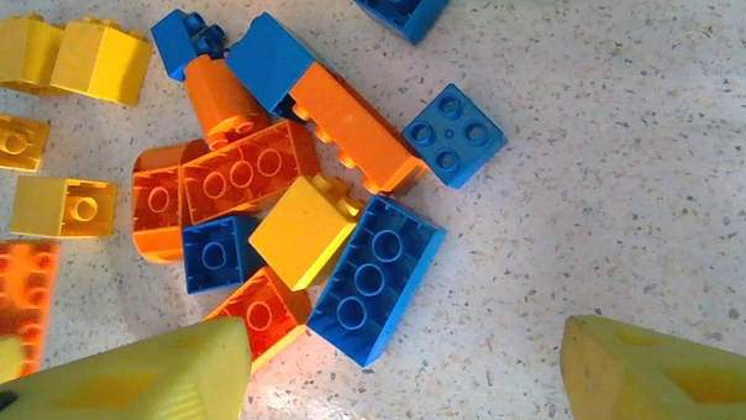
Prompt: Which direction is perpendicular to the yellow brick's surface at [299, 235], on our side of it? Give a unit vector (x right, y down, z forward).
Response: x=-0.36, y=-0.03, z=-0.93

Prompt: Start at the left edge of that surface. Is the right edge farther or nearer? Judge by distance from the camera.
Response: nearer

